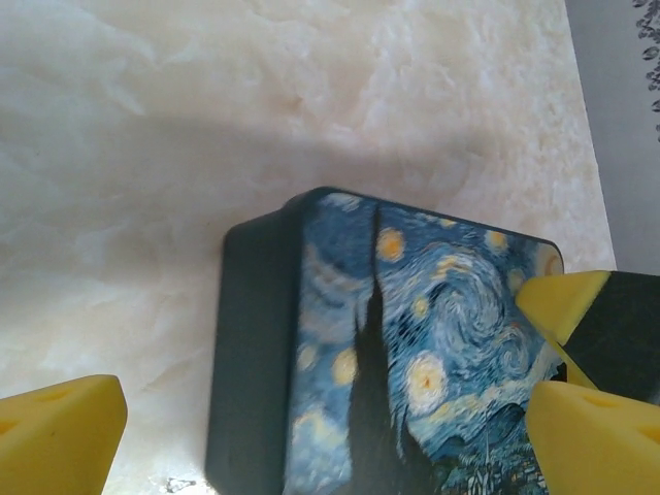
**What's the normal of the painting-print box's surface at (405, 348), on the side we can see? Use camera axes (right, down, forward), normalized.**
x=0.57, y=-0.10, z=-0.81

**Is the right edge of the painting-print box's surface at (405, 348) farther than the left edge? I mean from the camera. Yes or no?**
yes

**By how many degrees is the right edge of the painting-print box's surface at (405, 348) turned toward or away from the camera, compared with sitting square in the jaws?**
34° away

